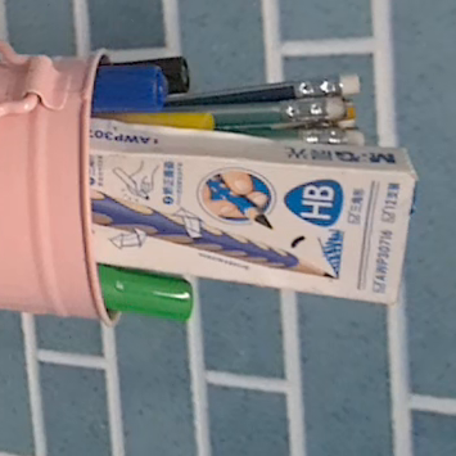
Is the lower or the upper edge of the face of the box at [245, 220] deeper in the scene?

the lower edge

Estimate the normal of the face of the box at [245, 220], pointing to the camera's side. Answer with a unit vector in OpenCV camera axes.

x=-0.01, y=0.59, z=-0.81

